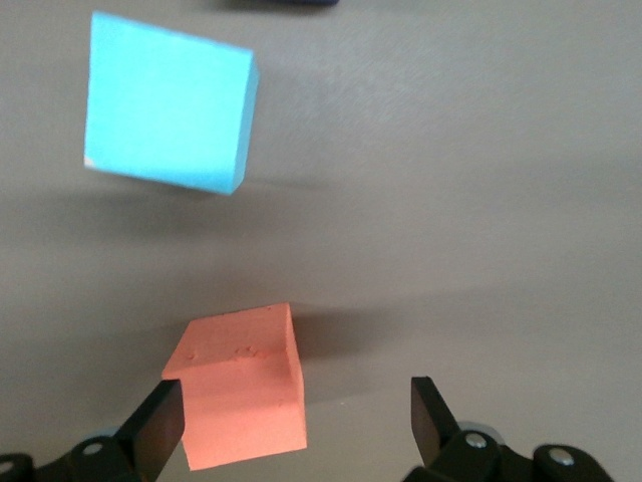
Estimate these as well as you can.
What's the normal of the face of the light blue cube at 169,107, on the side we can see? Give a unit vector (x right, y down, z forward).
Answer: x=0.09, y=0.24, z=-0.97
